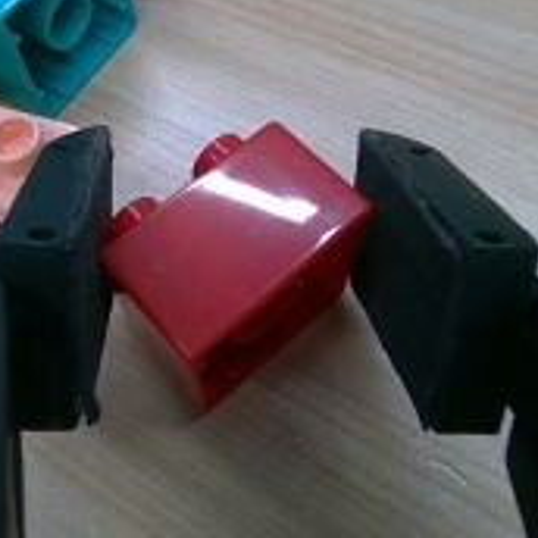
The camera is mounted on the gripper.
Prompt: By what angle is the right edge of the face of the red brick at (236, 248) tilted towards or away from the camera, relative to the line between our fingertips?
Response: 5 deg towards

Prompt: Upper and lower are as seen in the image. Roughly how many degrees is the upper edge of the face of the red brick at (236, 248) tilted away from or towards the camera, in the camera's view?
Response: 27 deg away

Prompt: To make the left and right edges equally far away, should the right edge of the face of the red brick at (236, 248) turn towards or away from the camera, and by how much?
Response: 0 deg

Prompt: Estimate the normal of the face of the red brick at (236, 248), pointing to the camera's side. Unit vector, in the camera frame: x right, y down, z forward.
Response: (0.04, -0.43, -0.90)

